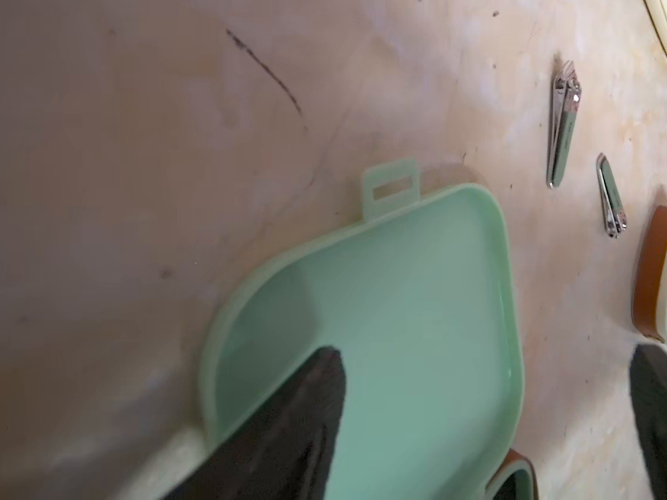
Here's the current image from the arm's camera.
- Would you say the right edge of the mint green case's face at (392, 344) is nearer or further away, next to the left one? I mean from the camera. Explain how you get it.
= Normal (right, down, forward): x=0.52, y=0.24, z=-0.82
Result: further away
